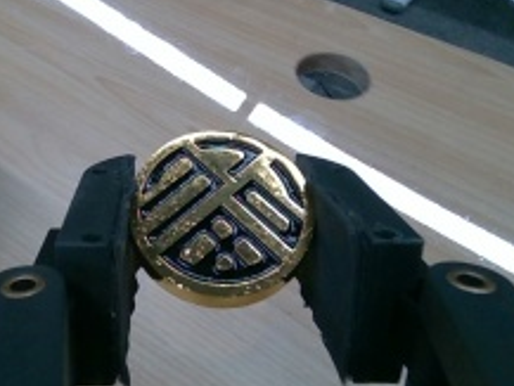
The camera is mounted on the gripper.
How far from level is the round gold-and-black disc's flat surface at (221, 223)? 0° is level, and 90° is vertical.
14 degrees
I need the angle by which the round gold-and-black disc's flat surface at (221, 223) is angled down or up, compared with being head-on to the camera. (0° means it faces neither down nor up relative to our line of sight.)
Up by 20 degrees
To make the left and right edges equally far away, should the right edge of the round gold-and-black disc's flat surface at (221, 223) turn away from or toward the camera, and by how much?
Turn it toward the camera by 1 degree
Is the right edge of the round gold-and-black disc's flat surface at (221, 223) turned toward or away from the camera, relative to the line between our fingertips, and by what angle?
Toward by 5 degrees
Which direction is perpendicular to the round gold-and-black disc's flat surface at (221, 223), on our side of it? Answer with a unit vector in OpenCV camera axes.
x=0.08, y=-0.40, z=-0.91
